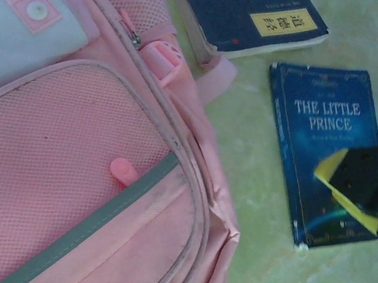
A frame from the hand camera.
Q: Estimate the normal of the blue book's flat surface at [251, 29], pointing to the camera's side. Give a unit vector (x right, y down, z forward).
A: [0.48, -0.38, -0.79]
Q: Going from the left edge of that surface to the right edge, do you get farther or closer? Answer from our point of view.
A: farther
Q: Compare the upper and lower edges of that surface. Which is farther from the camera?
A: the upper edge
